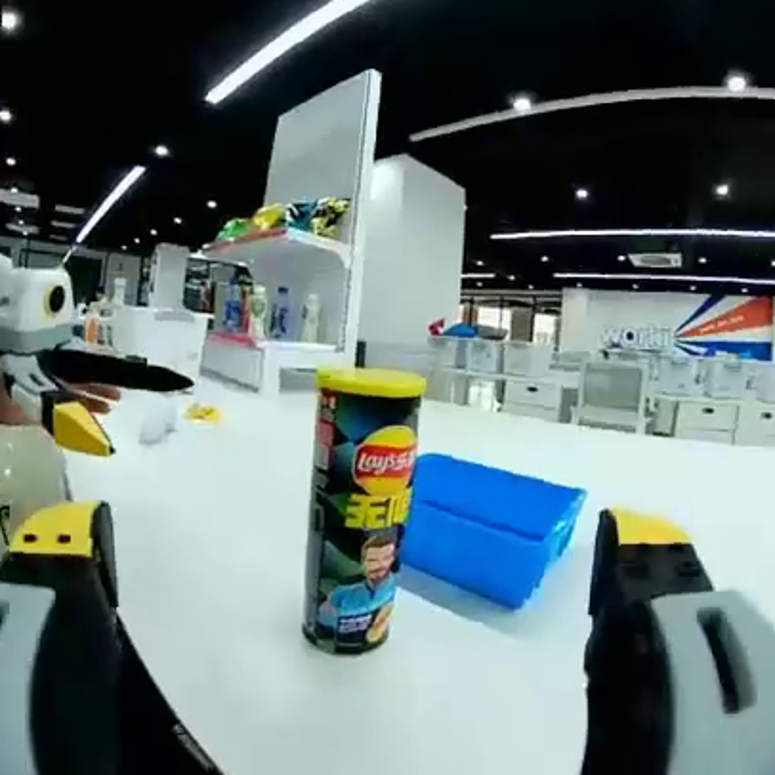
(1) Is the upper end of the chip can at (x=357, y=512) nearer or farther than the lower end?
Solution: Nearer
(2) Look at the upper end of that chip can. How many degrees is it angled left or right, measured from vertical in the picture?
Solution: Right by 6°
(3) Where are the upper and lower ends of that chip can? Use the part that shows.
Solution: (x=370, y=368) and (x=341, y=653)
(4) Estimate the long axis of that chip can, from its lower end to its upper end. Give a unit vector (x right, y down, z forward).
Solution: [0.09, -0.99, -0.12]
